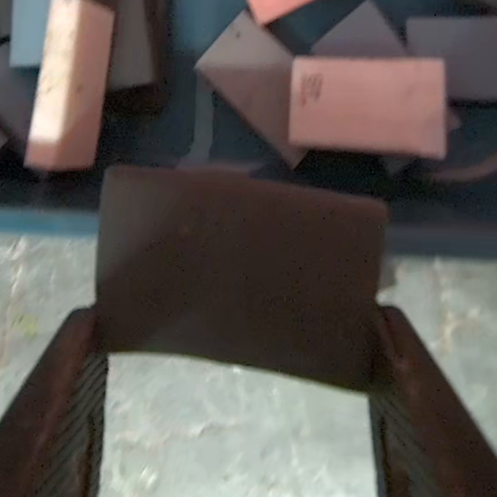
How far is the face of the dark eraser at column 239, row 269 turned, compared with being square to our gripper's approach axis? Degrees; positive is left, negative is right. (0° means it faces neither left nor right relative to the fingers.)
9
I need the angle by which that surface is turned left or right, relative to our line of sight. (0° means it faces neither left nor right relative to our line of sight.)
8° left
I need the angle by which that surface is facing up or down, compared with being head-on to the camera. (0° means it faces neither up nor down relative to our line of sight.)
18° down
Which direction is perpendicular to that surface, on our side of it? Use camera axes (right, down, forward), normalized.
(-0.11, 0.27, -0.95)
